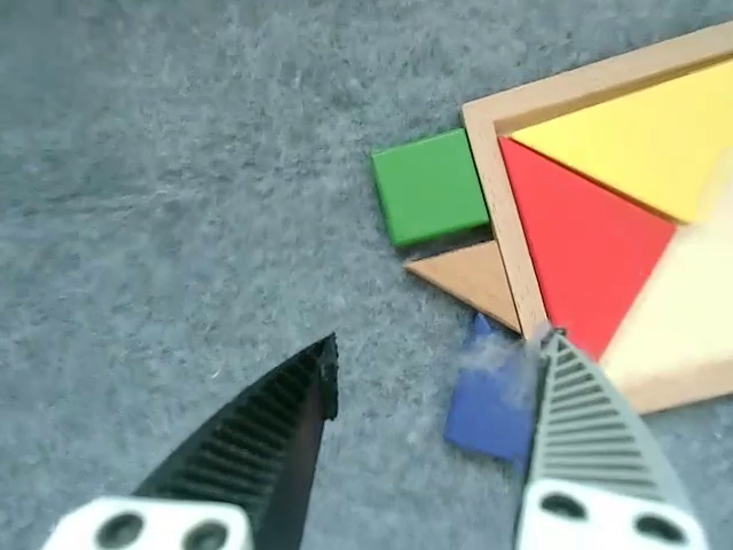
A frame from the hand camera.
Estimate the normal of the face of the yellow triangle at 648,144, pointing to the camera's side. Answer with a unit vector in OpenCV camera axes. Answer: x=-0.11, y=-0.03, z=-0.99
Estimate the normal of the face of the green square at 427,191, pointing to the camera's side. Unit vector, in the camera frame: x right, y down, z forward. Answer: x=-0.10, y=-0.02, z=-0.99
